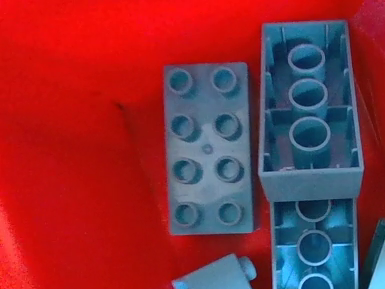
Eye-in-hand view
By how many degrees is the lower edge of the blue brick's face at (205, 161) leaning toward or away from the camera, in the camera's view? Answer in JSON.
{"direction": "toward", "degrees": 5}
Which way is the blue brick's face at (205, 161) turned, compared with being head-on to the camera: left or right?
left
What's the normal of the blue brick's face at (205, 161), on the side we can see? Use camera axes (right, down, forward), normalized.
[-0.30, -0.12, -0.95]
